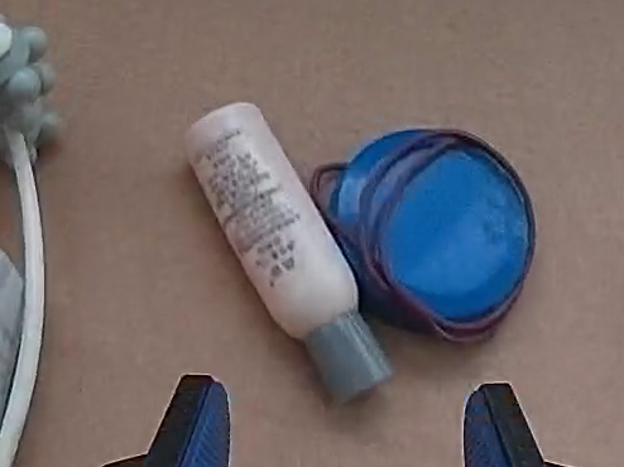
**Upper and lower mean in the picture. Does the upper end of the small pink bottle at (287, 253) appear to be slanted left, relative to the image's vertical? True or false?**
true

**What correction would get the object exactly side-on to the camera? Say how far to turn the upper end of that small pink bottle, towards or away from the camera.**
turn it towards the camera by 10 degrees

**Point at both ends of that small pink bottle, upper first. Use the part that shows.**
(213, 112) and (363, 393)

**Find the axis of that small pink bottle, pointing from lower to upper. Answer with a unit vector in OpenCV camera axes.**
[-0.47, -0.87, 0.17]

